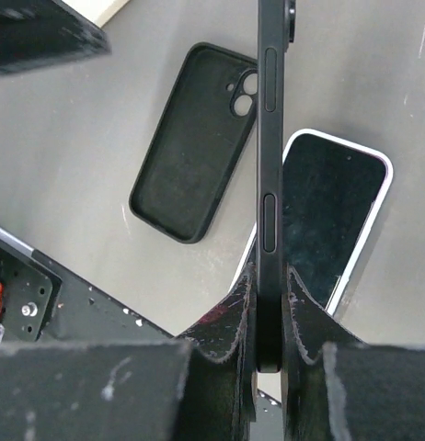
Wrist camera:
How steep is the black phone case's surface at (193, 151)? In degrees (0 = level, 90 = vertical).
1 degree
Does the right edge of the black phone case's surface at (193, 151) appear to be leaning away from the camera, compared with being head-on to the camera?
nope
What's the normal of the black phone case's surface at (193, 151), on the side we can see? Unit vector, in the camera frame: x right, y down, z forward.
[-0.49, -0.03, -0.87]
